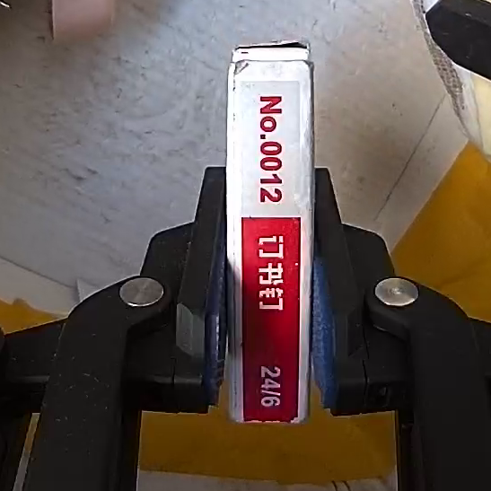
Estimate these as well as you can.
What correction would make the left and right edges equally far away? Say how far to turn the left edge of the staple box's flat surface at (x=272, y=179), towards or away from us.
0 deg
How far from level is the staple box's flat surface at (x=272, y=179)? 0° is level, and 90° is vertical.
27 deg
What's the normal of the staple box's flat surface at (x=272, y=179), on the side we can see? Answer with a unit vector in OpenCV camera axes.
(-0.05, 0.22, -0.97)
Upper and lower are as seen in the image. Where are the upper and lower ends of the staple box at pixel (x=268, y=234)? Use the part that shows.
(x=271, y=43) and (x=264, y=423)
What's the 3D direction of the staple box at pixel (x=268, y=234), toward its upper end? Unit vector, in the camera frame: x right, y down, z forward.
(0.01, -0.97, -0.24)
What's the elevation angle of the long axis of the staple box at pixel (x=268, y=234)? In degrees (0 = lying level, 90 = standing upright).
14 deg
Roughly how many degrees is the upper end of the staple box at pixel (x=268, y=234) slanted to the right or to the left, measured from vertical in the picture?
to the right by 1 deg
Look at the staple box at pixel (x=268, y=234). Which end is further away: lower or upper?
the lower end
